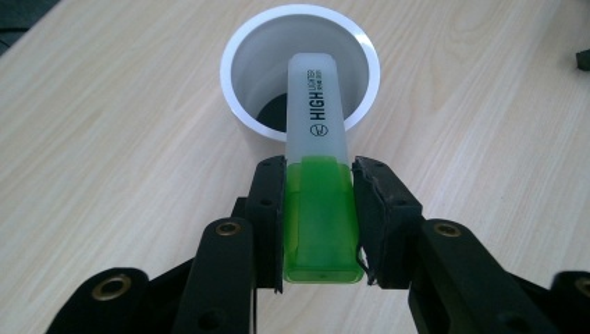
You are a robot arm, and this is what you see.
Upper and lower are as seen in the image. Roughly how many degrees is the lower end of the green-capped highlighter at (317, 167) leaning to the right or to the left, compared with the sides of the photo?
2° to the right
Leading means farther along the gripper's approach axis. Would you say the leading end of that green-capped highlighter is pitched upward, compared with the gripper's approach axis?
yes
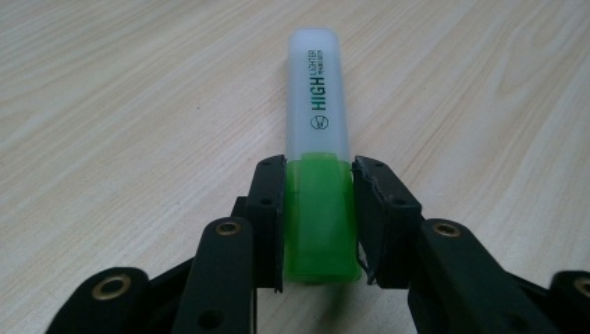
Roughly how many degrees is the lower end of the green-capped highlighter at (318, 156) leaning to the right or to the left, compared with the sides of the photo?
2° to the right
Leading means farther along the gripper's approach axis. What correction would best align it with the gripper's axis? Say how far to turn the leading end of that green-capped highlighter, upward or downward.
turn it 44° downward
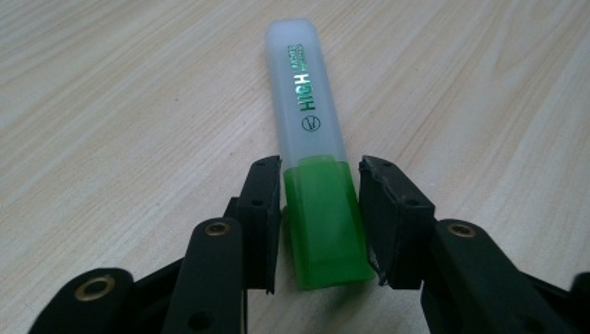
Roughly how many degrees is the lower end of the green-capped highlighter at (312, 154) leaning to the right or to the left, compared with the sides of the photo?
10° to the right
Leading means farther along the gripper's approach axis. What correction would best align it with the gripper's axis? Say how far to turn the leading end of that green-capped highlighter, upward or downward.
turn it 47° downward
